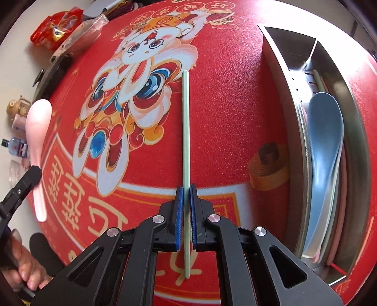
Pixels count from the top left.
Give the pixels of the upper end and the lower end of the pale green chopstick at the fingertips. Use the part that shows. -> (185, 70) and (187, 278)
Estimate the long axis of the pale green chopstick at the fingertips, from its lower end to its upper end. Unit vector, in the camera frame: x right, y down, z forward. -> x=-0.01, y=-0.97, z=0.23
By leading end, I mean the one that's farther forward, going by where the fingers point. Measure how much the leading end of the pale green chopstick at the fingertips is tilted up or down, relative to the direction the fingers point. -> Up by 63°.
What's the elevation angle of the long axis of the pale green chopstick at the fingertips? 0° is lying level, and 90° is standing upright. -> 0°.
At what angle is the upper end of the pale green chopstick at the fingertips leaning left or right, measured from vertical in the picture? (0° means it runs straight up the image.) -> Left by 1°.
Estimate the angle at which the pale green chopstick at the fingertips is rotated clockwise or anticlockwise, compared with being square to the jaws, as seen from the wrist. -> Anticlockwise by 1°.
